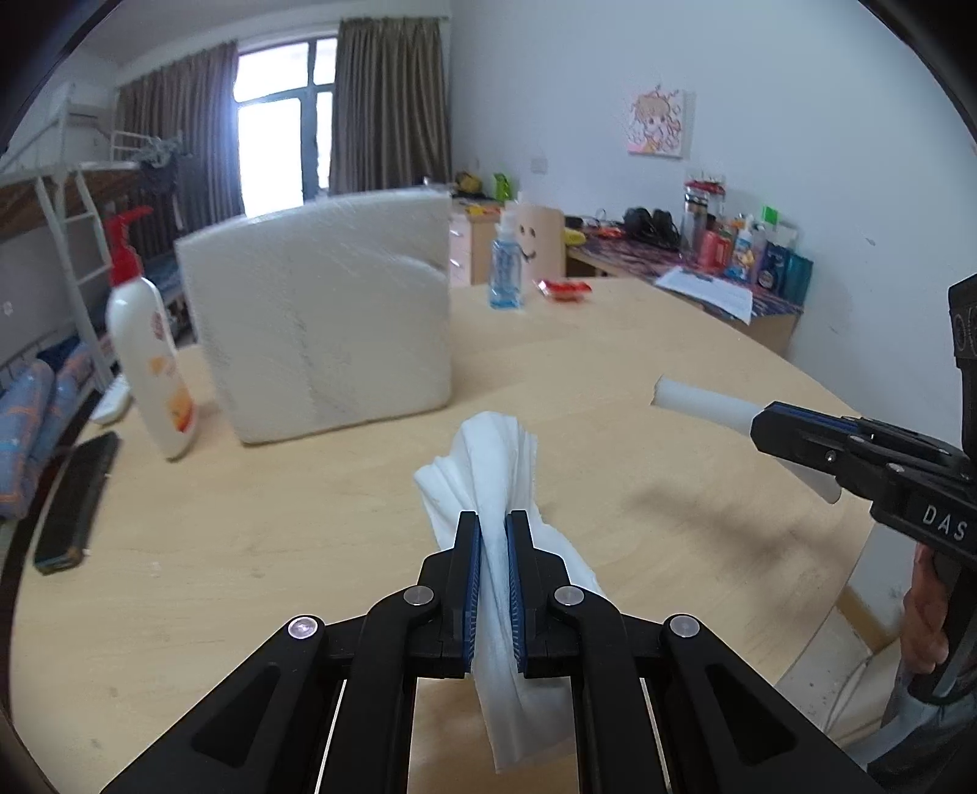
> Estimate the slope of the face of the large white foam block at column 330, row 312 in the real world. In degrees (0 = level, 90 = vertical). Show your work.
Normal (right, down, forward): x=0.35, y=0.53, z=-0.77
Up: x=0.03, y=-0.83, z=-0.55
Result: 90 degrees.
